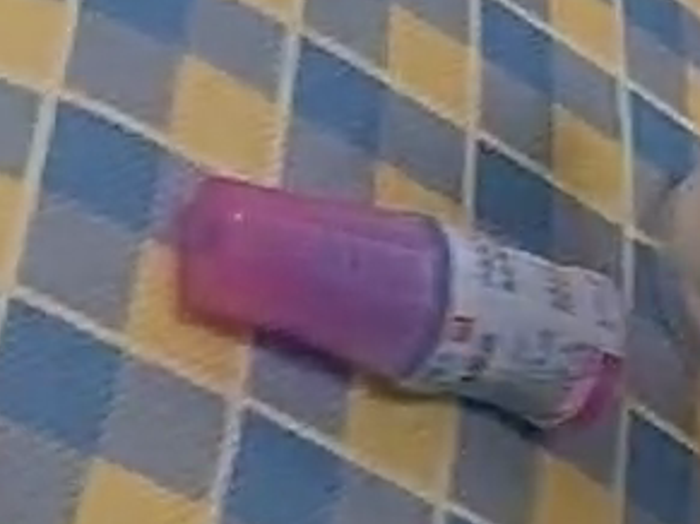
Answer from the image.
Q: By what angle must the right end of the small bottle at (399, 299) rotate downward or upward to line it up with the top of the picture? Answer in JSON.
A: {"turn": "up", "degrees": 15}
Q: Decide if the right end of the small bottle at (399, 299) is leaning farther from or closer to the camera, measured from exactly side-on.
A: farther
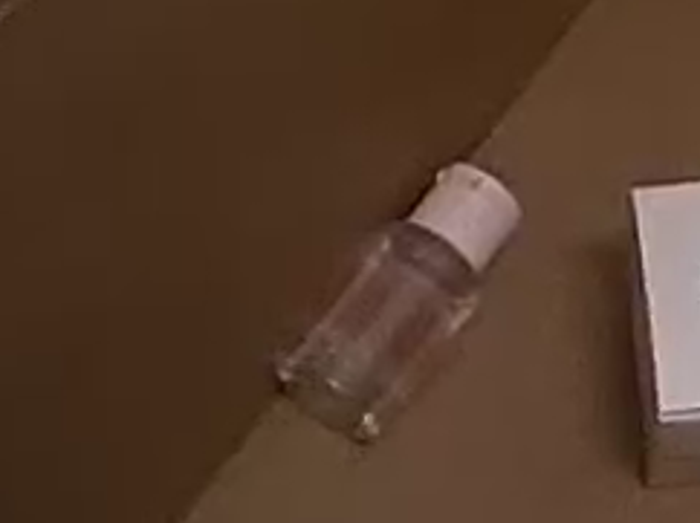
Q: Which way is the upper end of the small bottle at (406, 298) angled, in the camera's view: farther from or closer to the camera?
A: farther
